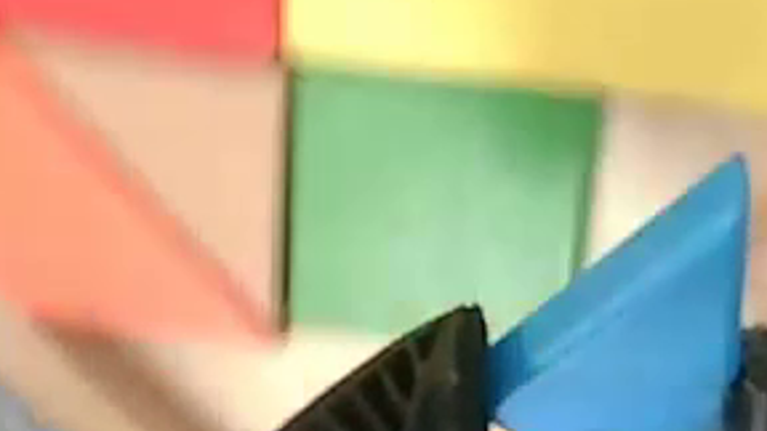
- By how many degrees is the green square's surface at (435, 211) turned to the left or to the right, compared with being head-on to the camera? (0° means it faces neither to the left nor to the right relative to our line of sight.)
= to the left by 15°
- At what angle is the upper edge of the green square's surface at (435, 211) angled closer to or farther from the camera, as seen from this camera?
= closer to the camera by 27°
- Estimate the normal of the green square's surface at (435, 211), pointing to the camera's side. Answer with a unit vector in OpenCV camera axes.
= (-0.27, 0.45, -0.85)
